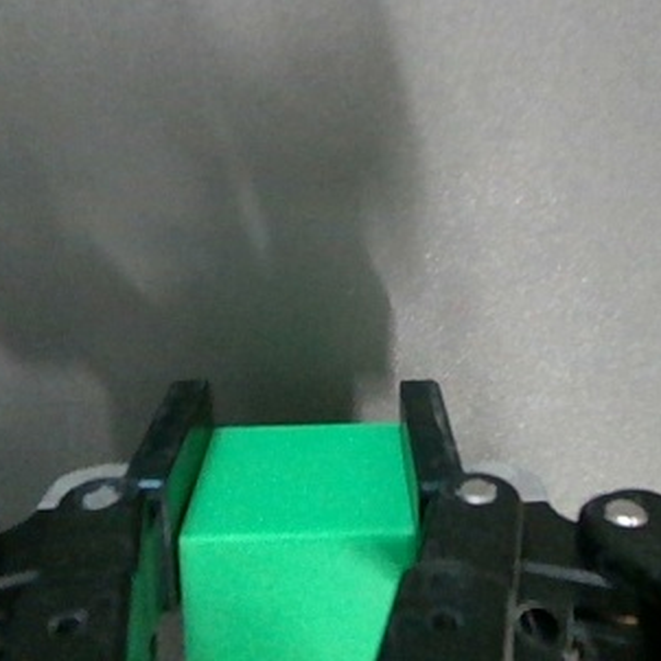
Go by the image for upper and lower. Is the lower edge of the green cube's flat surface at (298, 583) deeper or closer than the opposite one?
deeper

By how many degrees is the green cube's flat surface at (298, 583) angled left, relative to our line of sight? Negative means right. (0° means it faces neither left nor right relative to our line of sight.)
3

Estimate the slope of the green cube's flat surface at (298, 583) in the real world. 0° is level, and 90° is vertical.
10°

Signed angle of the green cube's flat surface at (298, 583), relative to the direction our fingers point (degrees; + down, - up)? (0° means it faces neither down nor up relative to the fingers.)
4

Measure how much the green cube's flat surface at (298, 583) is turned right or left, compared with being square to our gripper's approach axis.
right by 1°

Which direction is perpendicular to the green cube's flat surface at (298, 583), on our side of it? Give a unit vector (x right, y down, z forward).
x=-0.01, y=0.36, z=-0.93

